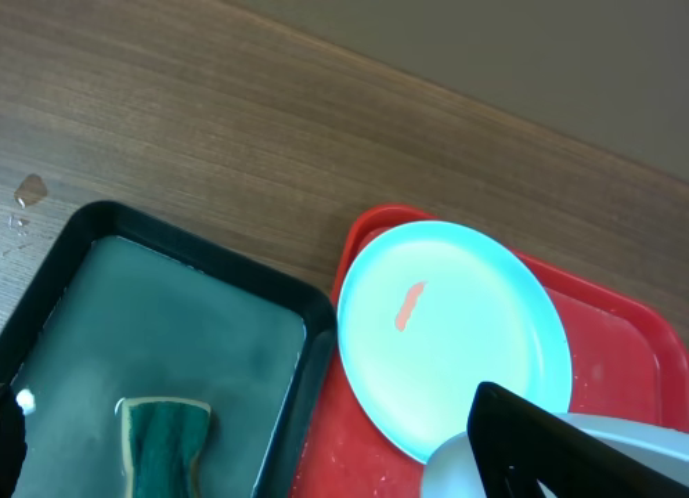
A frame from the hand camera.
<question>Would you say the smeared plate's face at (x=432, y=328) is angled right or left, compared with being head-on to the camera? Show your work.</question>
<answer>Normal (right, down, forward): x=0.37, y=-0.34, z=-0.86
Result: right</answer>
